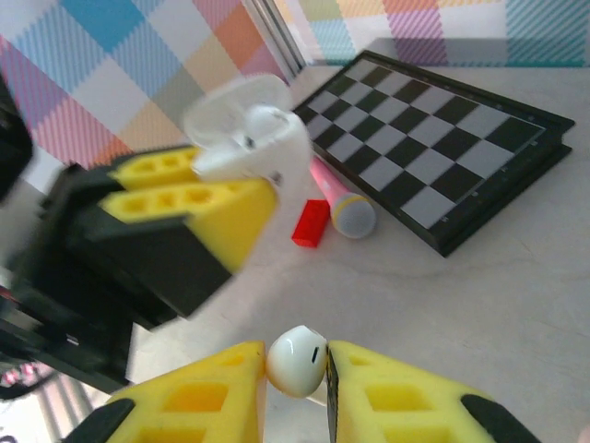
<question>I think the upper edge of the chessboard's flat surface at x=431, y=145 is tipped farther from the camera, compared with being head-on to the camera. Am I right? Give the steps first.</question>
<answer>Normal (right, down, forward): (-0.46, -0.54, -0.71)
Result: yes</answer>
